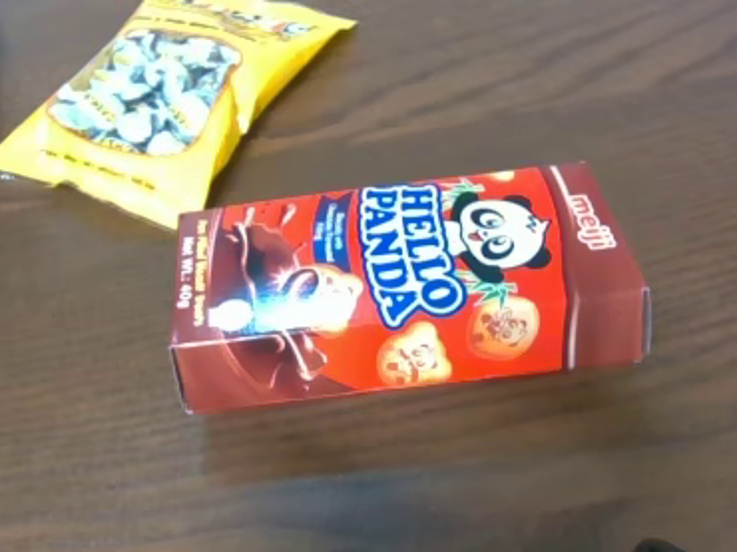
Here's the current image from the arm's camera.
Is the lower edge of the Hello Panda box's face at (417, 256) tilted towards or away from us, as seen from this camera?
Towards
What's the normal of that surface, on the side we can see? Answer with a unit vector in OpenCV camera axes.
x=-0.03, y=-0.65, z=-0.76
